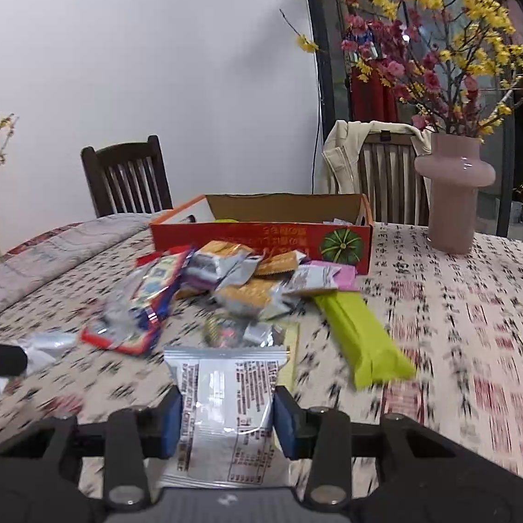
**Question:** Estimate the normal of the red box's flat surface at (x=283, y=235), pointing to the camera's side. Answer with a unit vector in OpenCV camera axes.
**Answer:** (-0.23, 0.39, -0.89)

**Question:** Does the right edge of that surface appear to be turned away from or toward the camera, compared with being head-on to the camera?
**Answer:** Toward.

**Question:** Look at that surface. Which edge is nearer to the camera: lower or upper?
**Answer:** Upper.

